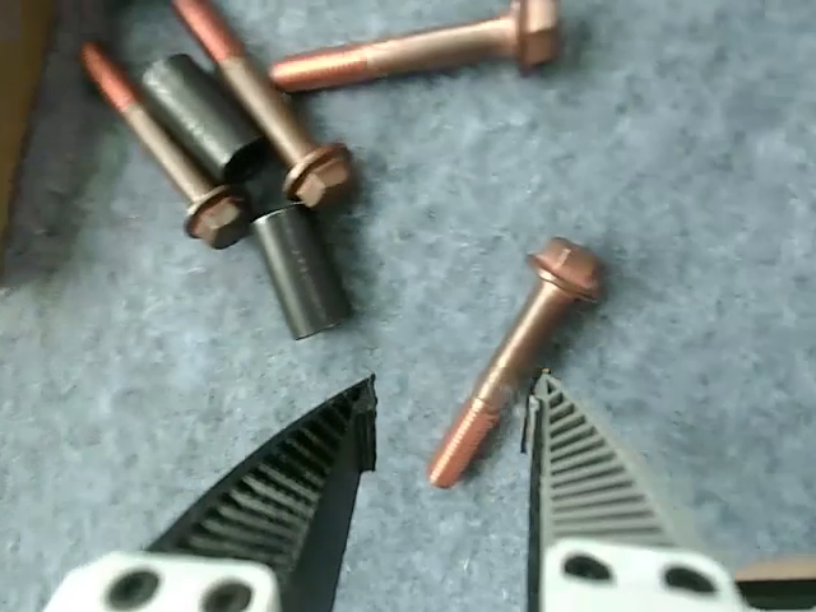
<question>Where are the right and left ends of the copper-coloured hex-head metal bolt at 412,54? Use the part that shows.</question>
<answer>558,29 and 270,77</answer>
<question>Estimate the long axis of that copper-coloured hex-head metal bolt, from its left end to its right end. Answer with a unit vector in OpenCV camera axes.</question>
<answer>x=0.95, y=-0.02, z=-0.31</answer>
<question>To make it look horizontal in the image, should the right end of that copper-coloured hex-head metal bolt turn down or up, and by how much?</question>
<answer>Turn it down by 10 degrees.</answer>
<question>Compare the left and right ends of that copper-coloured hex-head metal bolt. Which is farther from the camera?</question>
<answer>Left.</answer>
